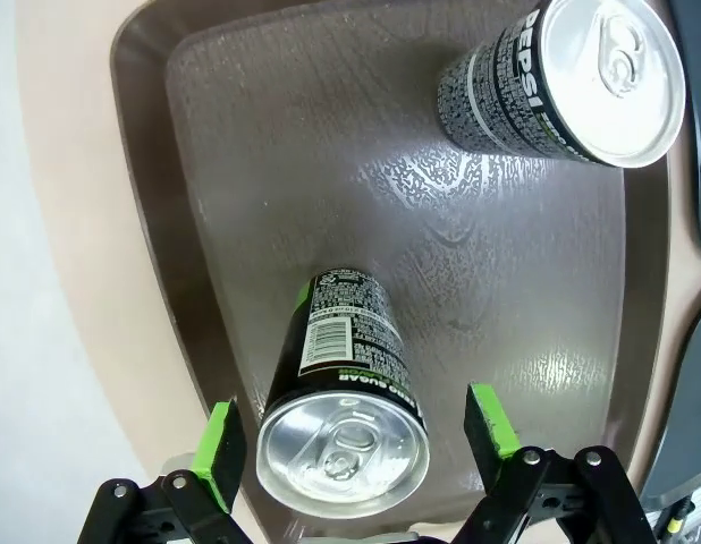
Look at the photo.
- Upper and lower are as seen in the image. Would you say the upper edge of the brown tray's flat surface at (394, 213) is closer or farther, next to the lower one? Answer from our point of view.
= closer
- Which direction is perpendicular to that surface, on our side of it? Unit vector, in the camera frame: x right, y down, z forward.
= x=0.02, y=0.30, z=-0.95
